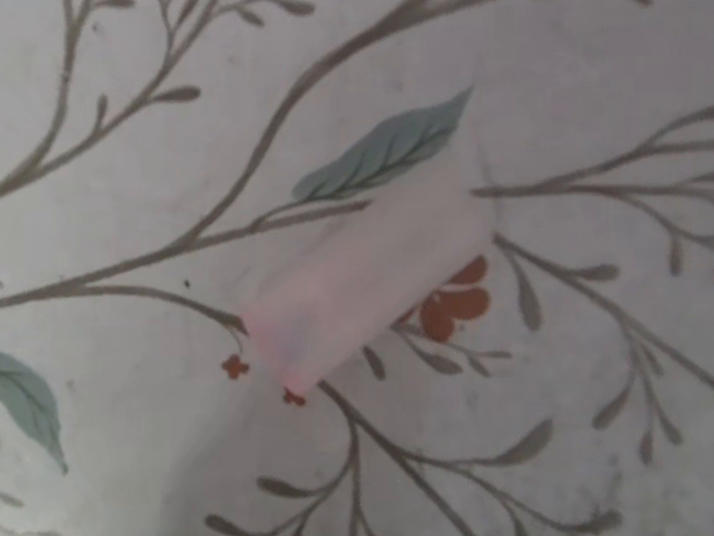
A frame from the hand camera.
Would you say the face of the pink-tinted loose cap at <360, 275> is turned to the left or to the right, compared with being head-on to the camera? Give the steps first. Normal (right, down, forward): (0.19, 0.12, -0.98)
Result: To the right.
